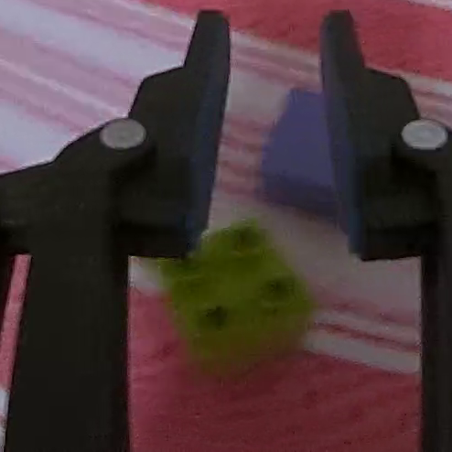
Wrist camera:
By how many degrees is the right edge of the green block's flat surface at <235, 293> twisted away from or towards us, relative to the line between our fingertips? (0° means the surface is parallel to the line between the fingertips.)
0°
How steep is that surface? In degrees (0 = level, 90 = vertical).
4°
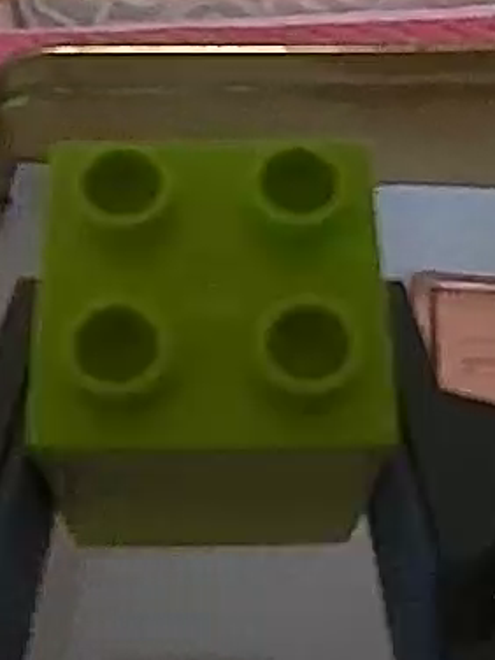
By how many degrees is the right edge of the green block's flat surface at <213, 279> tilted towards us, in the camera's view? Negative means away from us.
2
